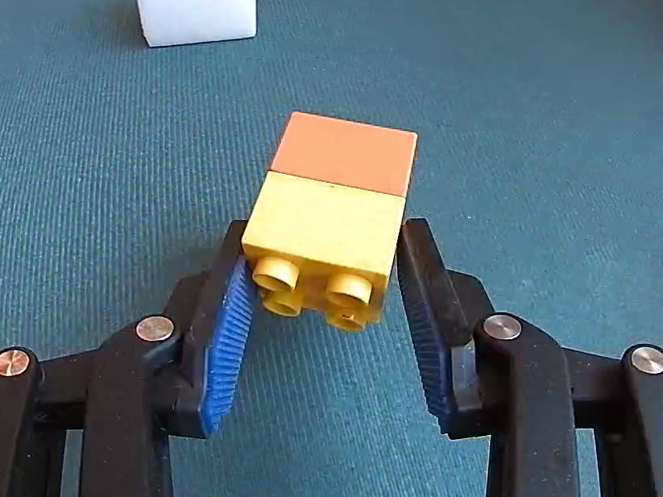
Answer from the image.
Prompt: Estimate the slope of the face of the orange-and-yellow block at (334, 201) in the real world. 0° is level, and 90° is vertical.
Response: 3 degrees

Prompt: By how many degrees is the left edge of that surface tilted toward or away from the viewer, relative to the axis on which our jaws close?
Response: 0 degrees

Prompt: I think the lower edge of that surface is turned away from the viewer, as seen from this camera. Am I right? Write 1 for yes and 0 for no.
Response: 0

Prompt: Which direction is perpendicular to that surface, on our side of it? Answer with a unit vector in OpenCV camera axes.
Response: [0.01, -0.43, -0.90]

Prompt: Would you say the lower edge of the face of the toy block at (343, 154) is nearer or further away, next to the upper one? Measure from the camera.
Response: nearer

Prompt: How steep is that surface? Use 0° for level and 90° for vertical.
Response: 4 degrees

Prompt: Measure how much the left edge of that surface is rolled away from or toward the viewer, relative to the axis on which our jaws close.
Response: 0 degrees

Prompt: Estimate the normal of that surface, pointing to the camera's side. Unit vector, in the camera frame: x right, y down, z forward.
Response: [0.01, -0.41, -0.91]

